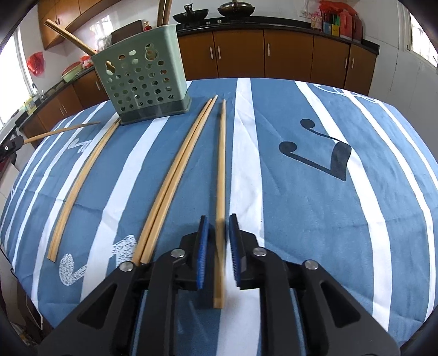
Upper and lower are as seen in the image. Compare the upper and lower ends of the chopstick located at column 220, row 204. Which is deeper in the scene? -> the upper end
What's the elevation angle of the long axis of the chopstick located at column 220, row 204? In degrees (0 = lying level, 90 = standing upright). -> 1°
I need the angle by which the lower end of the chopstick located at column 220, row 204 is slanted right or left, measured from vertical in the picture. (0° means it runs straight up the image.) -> 1° left
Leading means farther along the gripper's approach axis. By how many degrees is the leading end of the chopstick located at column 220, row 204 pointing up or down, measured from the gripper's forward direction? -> 38° up
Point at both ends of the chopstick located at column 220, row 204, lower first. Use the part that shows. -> column 218, row 308 and column 222, row 99
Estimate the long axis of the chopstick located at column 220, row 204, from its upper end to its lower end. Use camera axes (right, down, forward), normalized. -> (-0.03, 0.79, -0.61)
